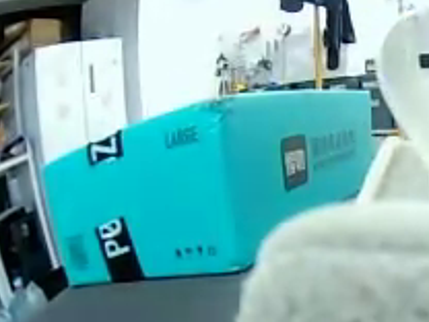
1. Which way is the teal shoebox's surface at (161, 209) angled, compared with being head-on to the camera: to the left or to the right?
to the left
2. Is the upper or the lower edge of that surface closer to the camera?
the upper edge
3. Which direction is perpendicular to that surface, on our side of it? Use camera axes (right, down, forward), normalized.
x=-0.56, y=0.18, z=-0.81
